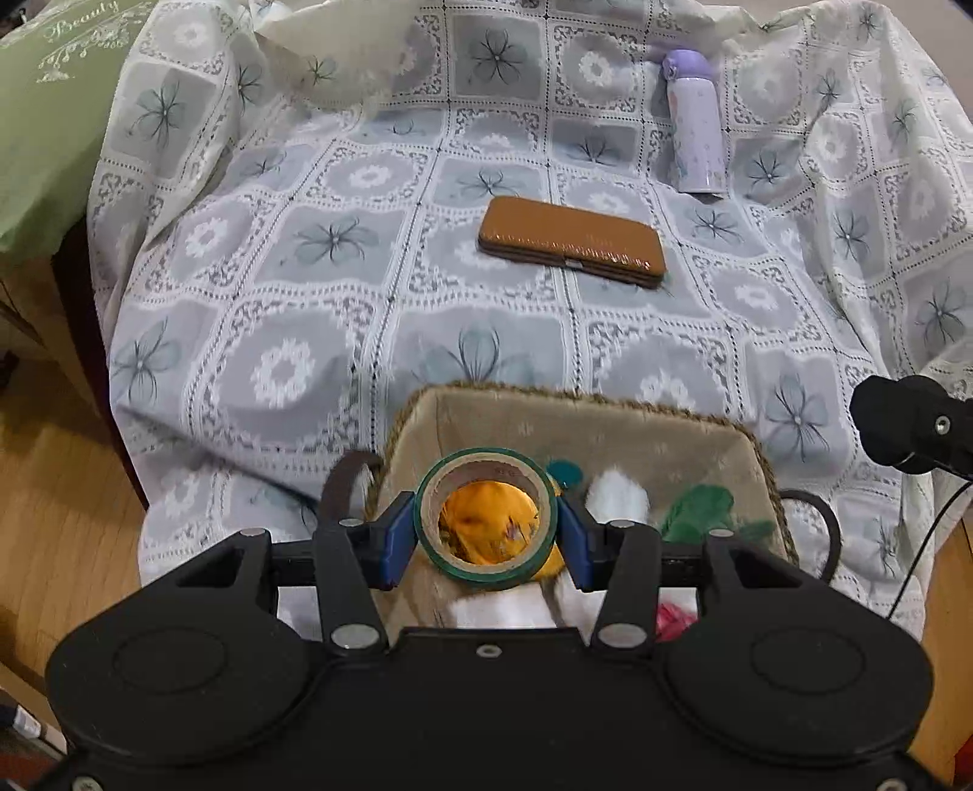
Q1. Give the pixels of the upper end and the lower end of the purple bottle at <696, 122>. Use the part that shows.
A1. <683, 48> and <705, 197>

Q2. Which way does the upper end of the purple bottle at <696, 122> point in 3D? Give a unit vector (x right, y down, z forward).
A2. x=-0.13, y=-0.92, z=-0.37

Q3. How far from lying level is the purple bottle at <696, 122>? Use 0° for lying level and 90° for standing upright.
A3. 52 degrees

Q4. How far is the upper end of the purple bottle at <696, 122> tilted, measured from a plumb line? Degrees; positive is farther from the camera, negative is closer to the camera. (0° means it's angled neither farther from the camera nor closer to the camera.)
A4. 29

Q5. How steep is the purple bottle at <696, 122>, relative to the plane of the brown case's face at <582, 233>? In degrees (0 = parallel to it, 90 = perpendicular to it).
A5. 56 degrees

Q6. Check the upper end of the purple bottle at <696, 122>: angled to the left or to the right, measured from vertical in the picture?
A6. To the left

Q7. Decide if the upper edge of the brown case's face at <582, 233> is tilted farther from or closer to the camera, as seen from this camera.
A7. Farther from the camera

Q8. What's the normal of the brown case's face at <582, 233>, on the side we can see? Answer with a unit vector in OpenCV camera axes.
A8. x=0.07, y=-0.58, z=-0.81

